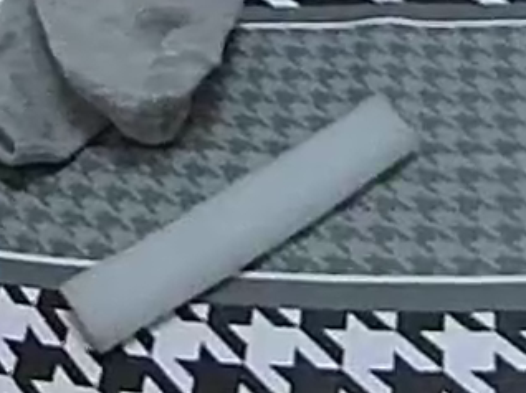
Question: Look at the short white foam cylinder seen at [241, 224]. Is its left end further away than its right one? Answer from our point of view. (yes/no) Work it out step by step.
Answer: Ends: left [78, 326]; right [402, 117]
Axis, right to left (right, down, forward): x=-0.81, y=0.53, z=-0.26
Result: no

